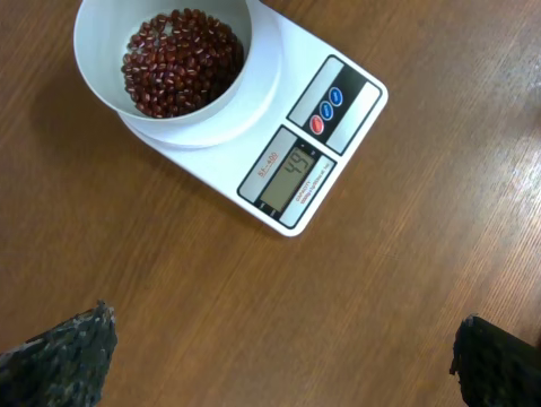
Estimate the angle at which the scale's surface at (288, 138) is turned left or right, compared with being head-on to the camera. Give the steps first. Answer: Normal (right, down, forward): x=0.04, y=-0.05, z=-1.00
Result: right by 5 deg
